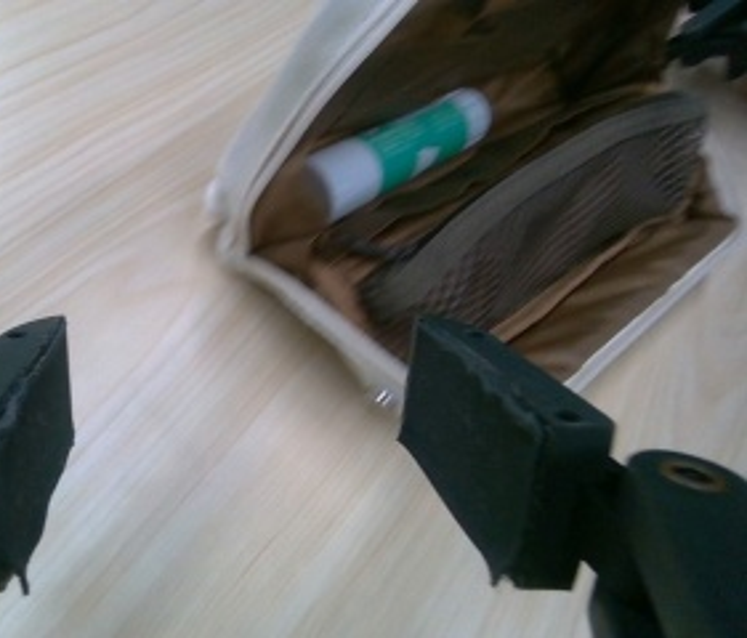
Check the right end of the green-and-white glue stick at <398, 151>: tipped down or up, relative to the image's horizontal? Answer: up
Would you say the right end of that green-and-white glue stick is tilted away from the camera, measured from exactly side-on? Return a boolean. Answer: true
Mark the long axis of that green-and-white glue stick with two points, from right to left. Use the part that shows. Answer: <488, 105> and <318, 193>
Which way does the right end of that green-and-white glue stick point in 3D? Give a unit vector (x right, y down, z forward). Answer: (0.61, -0.45, 0.65)
